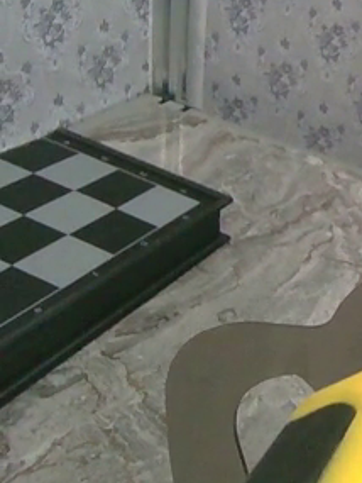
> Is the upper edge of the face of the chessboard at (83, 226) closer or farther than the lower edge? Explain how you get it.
Normal (right, down, forward): (-0.01, -0.79, -0.61)
Result: farther
